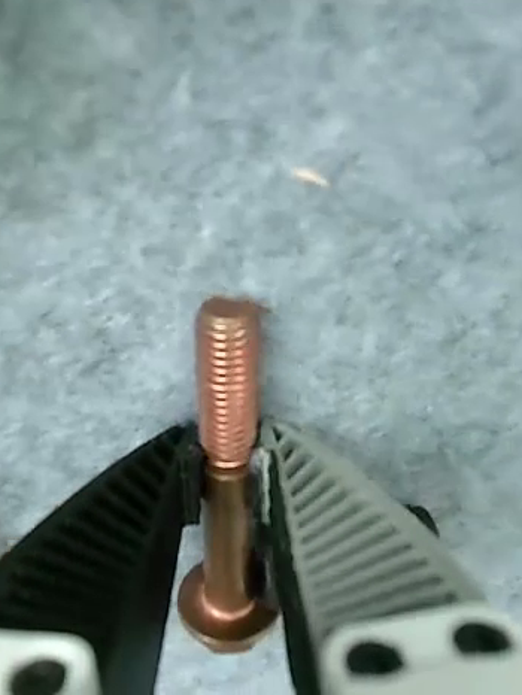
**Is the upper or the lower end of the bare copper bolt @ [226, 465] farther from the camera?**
The lower end.

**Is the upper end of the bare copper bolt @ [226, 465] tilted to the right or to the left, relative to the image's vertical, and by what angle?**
2 degrees to the right.

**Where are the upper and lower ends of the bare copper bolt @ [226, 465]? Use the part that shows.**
[233, 297] and [218, 652]

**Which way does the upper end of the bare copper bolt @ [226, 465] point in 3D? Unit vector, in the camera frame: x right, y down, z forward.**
x=0.06, y=-0.89, z=-0.46

